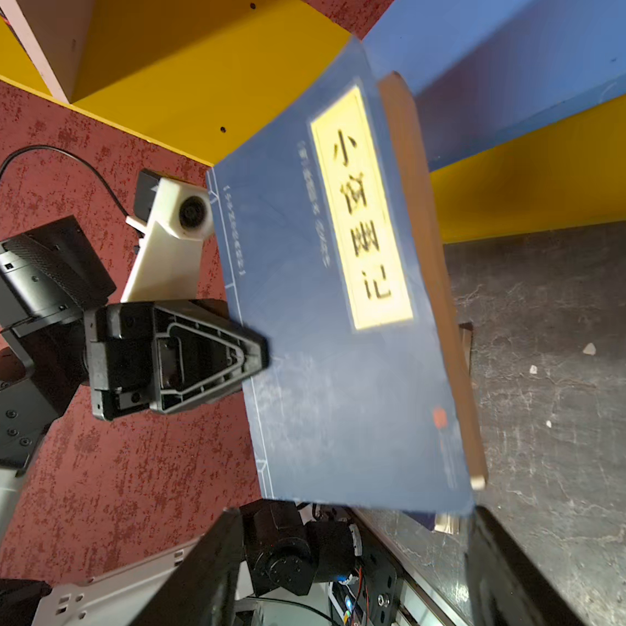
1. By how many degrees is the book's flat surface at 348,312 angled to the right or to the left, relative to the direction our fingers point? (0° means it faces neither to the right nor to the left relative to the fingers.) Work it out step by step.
Normal (right, down, forward): (-0.67, 0.10, -0.73)
Fingers: (0.08, -0.43, 0.90)
Result: left by 39 degrees
